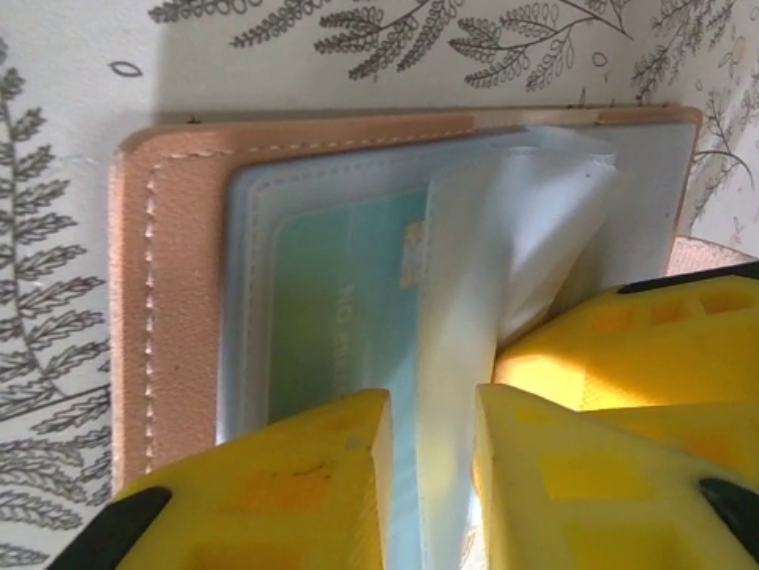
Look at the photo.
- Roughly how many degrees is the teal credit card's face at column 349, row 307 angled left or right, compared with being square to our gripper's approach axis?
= 45 degrees right
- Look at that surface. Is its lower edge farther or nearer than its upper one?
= Farther
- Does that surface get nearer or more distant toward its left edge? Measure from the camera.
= Nearer
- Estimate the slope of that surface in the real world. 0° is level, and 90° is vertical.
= 2 degrees
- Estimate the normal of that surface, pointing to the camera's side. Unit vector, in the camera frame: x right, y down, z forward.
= [0.66, 0.34, -0.67]
